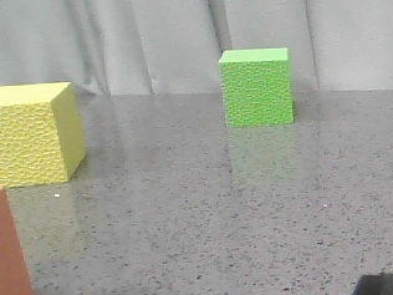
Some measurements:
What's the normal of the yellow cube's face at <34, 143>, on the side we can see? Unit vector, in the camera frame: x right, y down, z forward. x=-0.02, y=0.33, z=-0.95
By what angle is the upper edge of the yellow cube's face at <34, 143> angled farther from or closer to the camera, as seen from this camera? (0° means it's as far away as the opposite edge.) Closer by 19°.
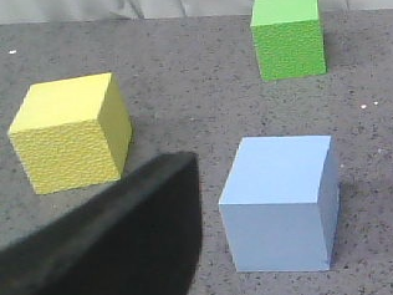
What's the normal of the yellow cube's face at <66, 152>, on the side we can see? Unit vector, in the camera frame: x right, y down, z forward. x=-0.02, y=0.63, z=-0.78
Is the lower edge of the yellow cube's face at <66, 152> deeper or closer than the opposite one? Deeper.
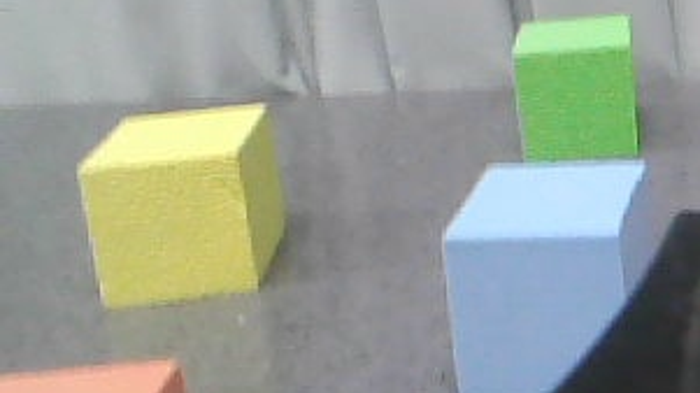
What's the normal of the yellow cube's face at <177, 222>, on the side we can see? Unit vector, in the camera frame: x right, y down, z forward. x=-0.09, y=0.37, z=-0.92
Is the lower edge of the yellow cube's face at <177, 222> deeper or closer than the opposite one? Deeper.
